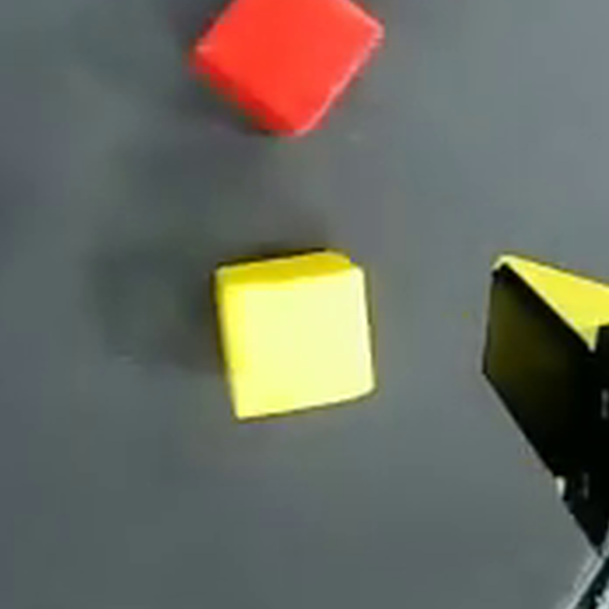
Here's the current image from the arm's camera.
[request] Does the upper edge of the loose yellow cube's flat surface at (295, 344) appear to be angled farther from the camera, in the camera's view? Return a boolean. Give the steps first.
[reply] Normal (right, down, forward): (0.18, 0.18, -0.97)
Result: false
